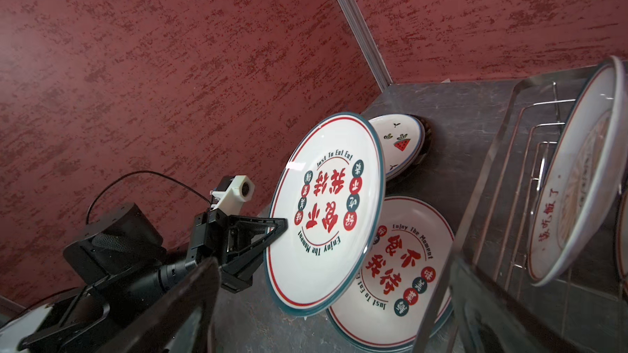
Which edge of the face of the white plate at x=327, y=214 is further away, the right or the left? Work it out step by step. Normal (right, down, forward): [-0.80, -0.33, -0.50]
Result: the left edge
